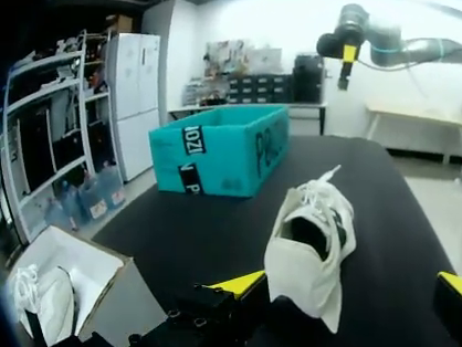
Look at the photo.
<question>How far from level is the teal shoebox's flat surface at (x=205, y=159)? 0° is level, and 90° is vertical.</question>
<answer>89°</answer>
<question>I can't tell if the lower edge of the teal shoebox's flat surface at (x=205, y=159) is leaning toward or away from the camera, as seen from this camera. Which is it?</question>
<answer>away</answer>
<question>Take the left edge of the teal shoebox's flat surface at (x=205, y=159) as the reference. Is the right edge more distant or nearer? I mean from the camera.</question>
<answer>nearer</answer>
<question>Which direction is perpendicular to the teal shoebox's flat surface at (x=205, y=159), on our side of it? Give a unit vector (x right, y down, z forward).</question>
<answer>(-0.40, 0.38, -0.83)</answer>
